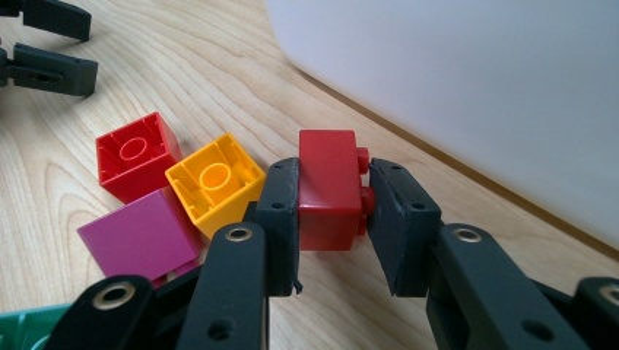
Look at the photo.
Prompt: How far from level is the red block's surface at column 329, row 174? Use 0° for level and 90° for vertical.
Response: 10 degrees

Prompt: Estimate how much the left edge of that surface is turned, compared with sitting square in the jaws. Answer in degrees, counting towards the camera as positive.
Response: 0

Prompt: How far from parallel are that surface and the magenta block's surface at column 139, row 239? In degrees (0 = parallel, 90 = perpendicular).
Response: 42 degrees

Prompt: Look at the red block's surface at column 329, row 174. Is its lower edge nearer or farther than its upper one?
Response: nearer

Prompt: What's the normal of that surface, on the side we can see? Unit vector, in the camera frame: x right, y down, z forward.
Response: (0.01, -0.61, -0.79)

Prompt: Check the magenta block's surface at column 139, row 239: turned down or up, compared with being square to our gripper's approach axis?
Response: up

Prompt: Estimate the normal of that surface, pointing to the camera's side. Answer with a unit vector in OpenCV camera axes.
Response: (0.20, 0.06, -0.98)

